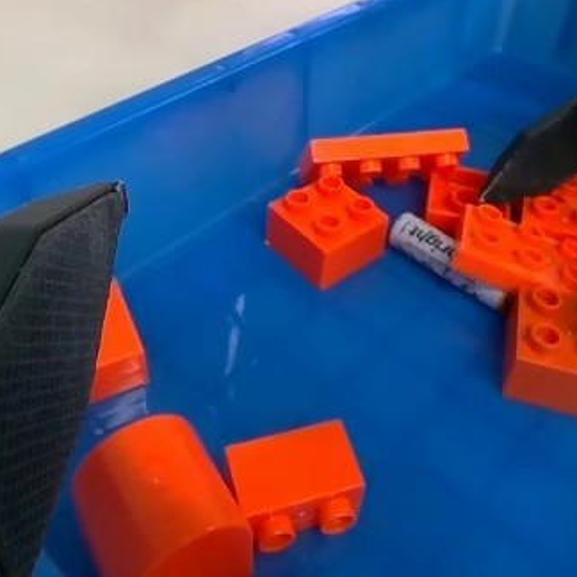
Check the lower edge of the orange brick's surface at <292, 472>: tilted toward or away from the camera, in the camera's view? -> toward the camera
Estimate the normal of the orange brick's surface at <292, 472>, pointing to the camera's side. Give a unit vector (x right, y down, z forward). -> (0.04, -0.69, -0.72)
